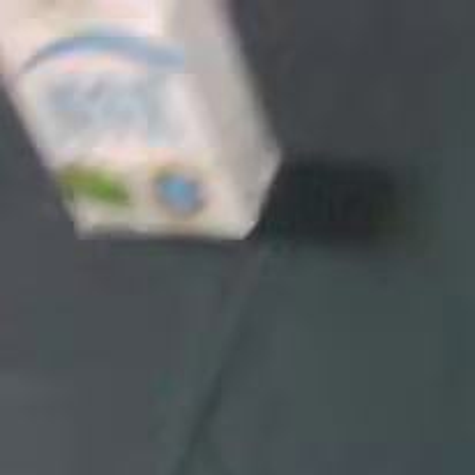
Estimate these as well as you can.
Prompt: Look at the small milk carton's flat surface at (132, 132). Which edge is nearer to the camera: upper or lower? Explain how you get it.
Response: Normal (right, down, forward): [-0.30, 0.64, -0.71]
Result: Upper.

